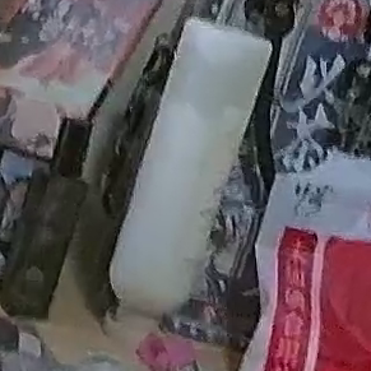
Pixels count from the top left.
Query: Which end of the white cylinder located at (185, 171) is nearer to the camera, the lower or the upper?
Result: Upper
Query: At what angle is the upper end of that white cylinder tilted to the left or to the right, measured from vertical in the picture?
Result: 17 degrees right
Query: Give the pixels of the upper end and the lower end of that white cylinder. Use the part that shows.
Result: (228, 24) and (139, 318)
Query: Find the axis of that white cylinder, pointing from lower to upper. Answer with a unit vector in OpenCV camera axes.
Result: [0.29, -0.94, -0.20]
